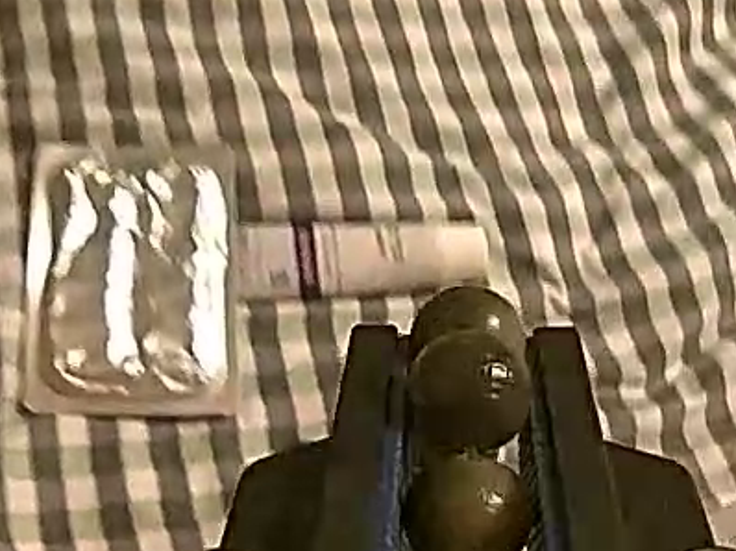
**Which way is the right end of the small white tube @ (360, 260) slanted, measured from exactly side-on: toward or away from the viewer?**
Away.

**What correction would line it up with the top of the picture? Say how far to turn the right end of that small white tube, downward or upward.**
Turn it 3° down.

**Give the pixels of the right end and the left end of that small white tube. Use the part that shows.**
(486, 254) and (235, 265)

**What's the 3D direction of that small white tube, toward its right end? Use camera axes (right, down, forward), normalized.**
[0.99, -0.05, 0.16]

